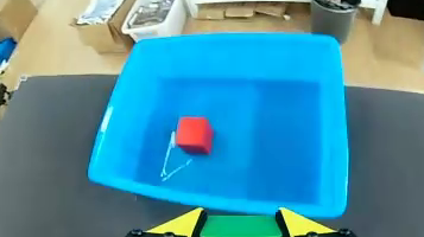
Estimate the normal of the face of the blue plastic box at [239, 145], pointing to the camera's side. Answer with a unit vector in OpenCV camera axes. (-0.27, -0.43, -0.86)
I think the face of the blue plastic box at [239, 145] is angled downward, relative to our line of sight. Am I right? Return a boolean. false
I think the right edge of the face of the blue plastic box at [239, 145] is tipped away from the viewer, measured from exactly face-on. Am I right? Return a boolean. false
